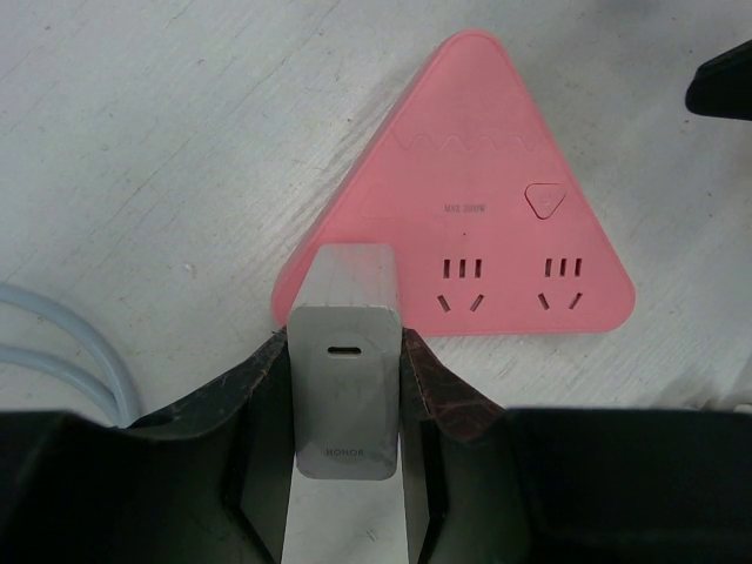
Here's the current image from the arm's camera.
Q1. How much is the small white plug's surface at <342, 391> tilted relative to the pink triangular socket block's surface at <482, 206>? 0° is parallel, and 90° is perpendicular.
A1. 10°

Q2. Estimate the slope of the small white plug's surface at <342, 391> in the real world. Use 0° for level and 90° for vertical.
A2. 17°

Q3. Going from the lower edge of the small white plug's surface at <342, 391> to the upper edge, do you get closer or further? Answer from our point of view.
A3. closer

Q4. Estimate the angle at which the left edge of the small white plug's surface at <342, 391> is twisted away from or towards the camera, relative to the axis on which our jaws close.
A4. 3° away

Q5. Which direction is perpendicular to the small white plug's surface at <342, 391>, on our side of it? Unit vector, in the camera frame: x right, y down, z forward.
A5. [-0.04, 0.29, -0.96]

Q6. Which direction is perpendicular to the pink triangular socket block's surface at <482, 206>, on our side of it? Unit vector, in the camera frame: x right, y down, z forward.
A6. [0.12, 0.23, -0.97]

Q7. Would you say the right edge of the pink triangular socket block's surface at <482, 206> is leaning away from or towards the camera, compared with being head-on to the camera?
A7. away

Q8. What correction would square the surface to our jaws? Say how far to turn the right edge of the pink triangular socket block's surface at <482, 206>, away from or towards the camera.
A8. turn it 6° towards the camera

